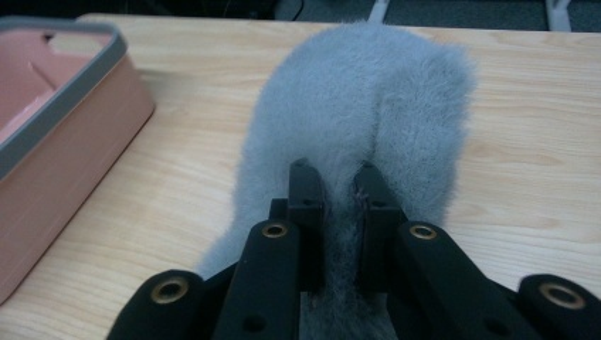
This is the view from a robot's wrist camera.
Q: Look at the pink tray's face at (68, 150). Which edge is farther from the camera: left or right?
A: The right edge.
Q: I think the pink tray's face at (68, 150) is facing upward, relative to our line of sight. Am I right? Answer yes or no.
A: No.
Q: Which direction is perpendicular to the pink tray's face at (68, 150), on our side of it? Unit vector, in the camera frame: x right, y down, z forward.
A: (0.96, 0.23, -0.17)
